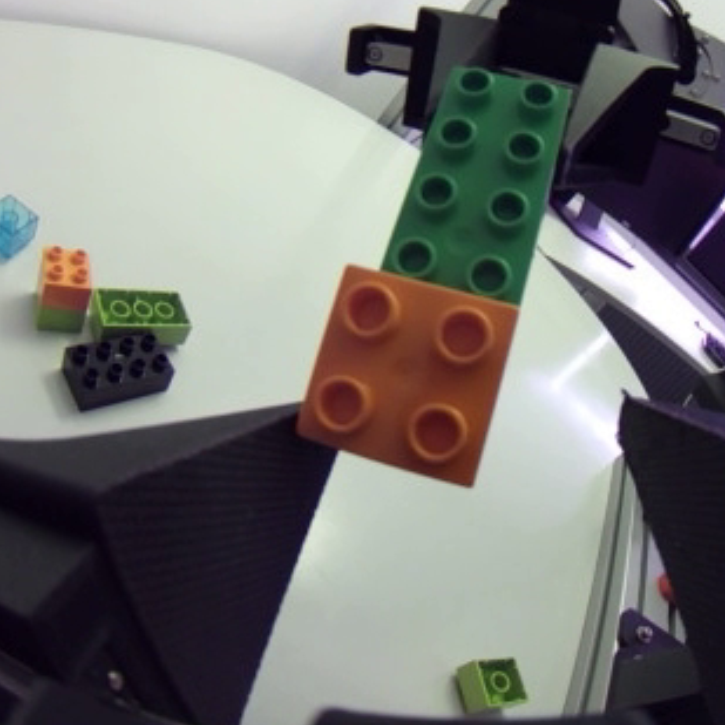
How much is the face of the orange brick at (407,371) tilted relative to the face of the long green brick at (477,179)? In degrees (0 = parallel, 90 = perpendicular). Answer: 6°
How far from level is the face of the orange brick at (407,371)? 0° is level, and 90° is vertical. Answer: 64°
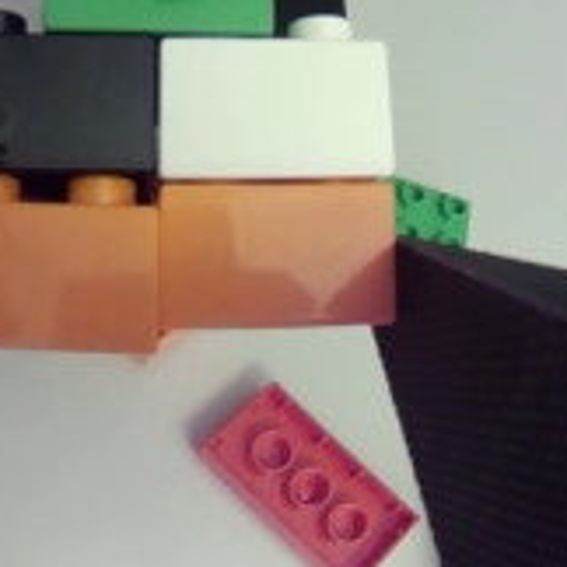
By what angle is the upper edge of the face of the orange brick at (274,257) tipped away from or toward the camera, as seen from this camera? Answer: 0°
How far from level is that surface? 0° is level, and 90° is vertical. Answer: 26°
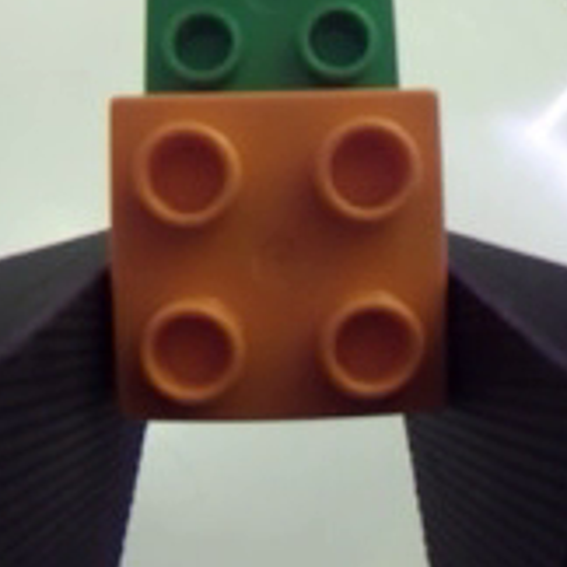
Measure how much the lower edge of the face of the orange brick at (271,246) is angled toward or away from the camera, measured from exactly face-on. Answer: Away by 7°
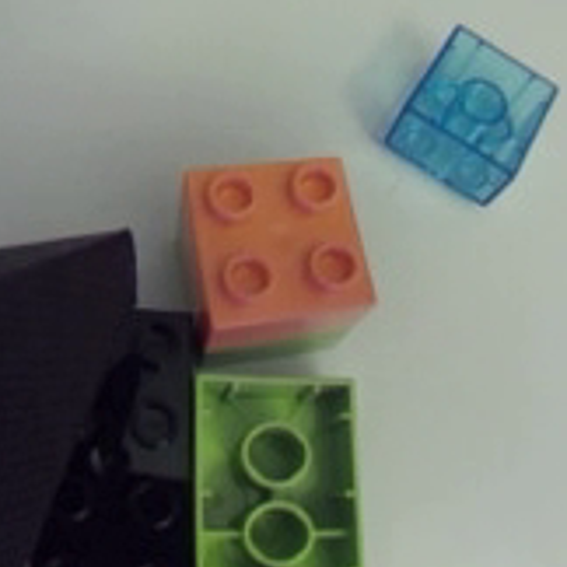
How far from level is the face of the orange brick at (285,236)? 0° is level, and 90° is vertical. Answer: 2°
